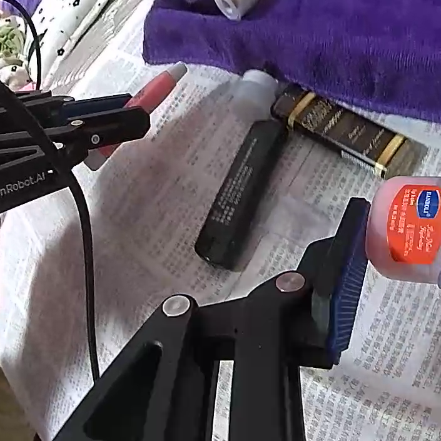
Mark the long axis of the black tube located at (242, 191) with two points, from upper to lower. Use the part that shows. (276, 117) and (213, 266)
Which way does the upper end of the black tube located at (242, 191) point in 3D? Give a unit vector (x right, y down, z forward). x=0.40, y=-0.90, z=0.19
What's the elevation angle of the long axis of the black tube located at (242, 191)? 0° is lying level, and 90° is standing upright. 1°.
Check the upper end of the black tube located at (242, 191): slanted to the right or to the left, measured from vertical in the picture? To the right.
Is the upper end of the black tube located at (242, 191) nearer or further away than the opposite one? Further away.
